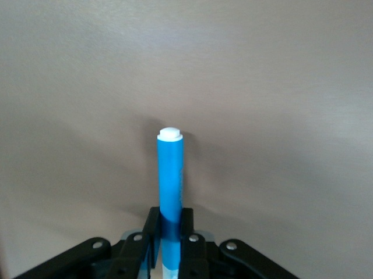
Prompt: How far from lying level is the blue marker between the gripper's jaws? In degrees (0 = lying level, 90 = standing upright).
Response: 3 degrees

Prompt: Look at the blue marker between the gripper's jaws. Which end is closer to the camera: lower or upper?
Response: upper

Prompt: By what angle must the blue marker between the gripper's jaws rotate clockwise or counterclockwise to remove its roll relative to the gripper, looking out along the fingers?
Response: turn it CCW by 2 degrees

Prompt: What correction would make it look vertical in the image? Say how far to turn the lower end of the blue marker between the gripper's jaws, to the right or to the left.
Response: 0 degrees

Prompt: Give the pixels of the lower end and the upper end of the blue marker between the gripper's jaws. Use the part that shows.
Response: [171, 278] and [171, 127]

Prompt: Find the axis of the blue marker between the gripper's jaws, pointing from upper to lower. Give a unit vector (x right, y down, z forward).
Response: (-0.02, 0.95, 0.30)

